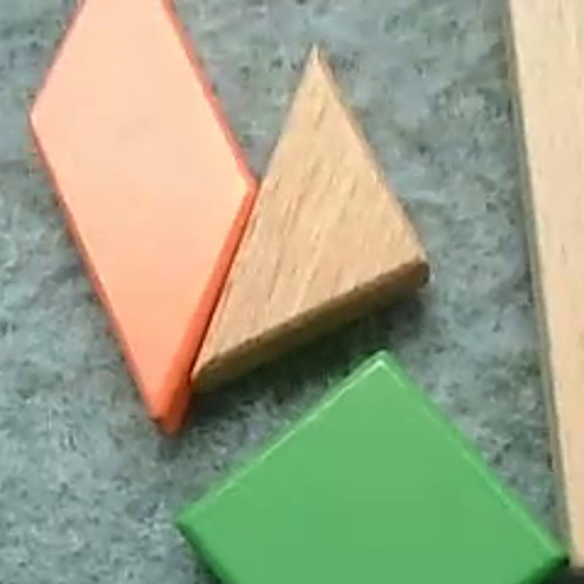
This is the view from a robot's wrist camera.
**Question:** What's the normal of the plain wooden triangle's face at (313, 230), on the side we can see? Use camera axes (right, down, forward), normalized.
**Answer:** x=-0.14, y=-0.38, z=-0.91

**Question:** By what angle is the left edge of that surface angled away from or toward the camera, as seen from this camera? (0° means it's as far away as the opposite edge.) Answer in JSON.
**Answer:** {"direction": "away", "degrees": 8}

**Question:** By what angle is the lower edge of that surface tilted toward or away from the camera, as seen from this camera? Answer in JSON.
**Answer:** {"direction": "toward", "degrees": 26}

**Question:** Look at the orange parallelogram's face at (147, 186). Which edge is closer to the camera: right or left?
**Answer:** The right edge.

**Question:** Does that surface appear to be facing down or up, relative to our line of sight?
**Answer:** Up.

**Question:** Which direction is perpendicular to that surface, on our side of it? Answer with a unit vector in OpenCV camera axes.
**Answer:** x=-0.12, y=-0.39, z=-0.91

